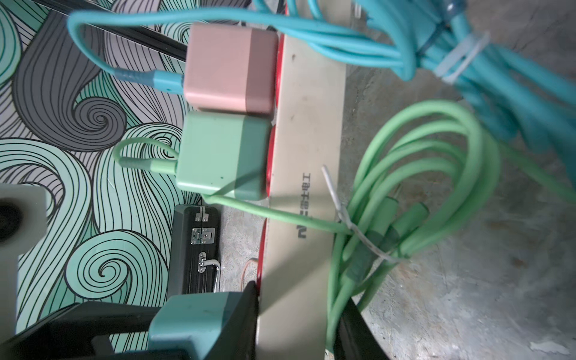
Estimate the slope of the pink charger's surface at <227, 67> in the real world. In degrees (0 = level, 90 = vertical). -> 48 degrees.
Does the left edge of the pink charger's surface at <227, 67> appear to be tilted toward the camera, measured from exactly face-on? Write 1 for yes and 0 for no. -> 0
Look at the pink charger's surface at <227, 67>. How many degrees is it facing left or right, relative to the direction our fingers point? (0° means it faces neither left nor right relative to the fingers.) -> 5 degrees left.
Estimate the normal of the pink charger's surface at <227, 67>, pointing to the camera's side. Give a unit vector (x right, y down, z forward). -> [-0.11, 0.03, -0.99]
